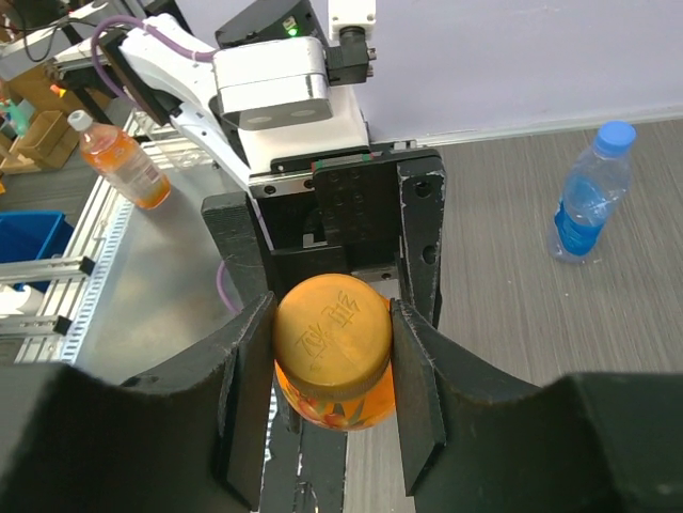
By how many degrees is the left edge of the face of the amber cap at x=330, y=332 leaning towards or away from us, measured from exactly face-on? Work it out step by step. Normal (right, down, forward): (-0.07, -0.42, -0.91)
Result: 6° away from us
